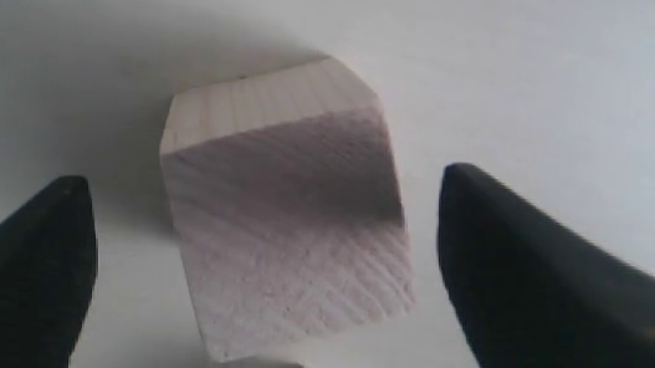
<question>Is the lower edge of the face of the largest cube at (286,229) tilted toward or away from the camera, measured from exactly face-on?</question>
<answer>Away.</answer>
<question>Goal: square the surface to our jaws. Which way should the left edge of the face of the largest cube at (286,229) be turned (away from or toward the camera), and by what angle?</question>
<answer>Turn it 2° away from the camera.</answer>
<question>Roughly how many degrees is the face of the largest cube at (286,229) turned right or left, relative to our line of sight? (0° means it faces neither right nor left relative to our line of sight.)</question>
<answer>6° right.</answer>
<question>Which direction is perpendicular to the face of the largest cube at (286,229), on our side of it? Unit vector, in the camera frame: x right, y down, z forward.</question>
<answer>(0.16, 0.34, -0.93)</answer>
